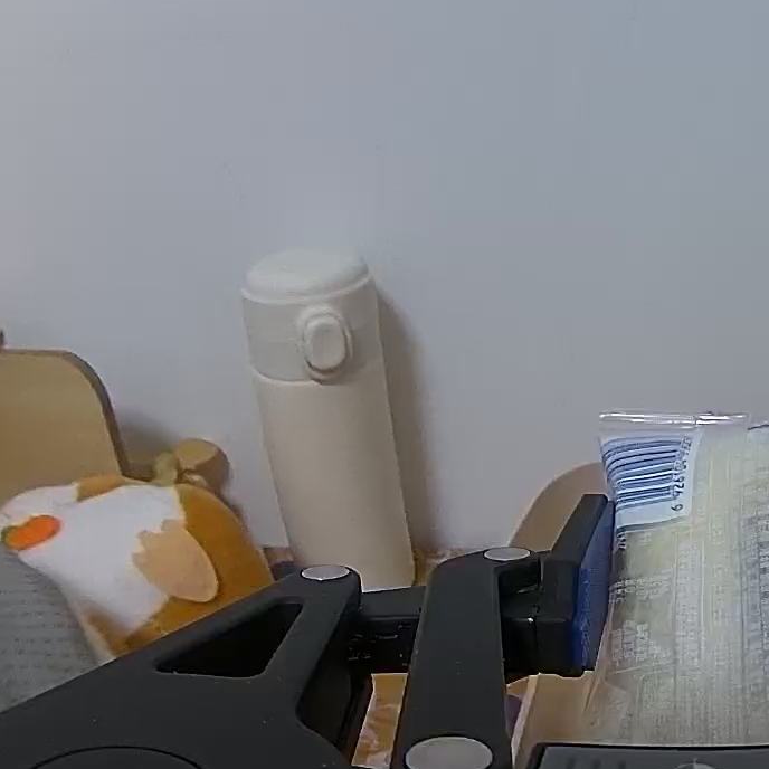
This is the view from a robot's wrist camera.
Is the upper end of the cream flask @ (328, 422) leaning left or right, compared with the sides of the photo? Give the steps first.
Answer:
Ends: upper (302, 248); lower (365, 595)
Result: left
